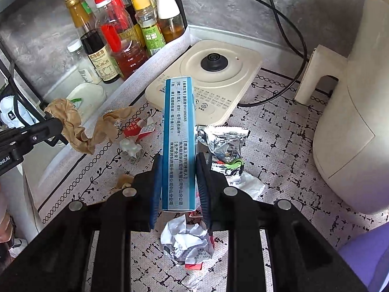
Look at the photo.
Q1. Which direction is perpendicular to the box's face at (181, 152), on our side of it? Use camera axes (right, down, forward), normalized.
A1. [-0.05, -0.35, -0.94]

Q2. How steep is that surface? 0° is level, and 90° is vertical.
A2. 9 degrees.

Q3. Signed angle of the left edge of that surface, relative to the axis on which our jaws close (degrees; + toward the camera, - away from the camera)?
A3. -8

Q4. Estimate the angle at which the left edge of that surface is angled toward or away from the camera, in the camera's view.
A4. 7 degrees away.

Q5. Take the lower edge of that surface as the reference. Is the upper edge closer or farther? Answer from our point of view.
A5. Farther.

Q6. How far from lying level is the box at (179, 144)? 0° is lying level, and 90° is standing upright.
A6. 8 degrees.

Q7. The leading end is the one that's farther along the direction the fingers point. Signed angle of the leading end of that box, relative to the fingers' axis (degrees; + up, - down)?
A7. 44

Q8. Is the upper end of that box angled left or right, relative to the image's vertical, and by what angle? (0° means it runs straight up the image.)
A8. 2 degrees right.

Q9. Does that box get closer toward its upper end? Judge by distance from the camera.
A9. No.

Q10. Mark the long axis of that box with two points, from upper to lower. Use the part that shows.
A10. (181, 76) and (177, 211)

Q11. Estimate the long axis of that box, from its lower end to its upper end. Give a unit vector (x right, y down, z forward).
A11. [-0.01, -0.94, 0.34]

